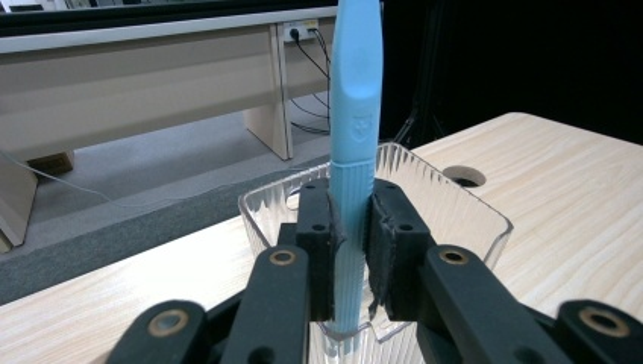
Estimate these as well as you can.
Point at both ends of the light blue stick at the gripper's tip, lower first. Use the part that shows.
(347, 332) and (361, 0)

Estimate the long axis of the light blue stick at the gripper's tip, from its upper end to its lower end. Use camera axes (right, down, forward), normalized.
[0.00, 0.92, 0.38]

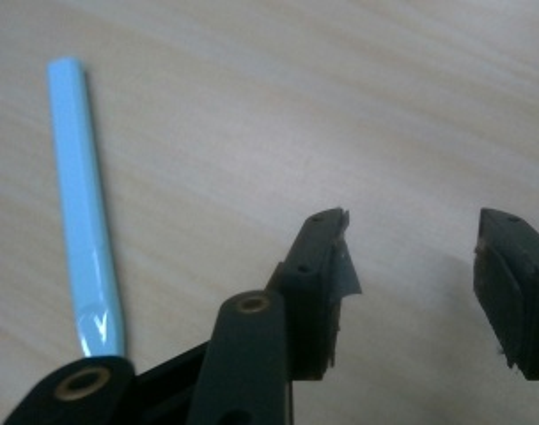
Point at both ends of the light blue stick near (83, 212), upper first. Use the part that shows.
(61, 56) and (103, 360)

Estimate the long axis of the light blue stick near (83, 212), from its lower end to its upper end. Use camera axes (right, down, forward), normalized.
[-0.25, -0.90, 0.36]

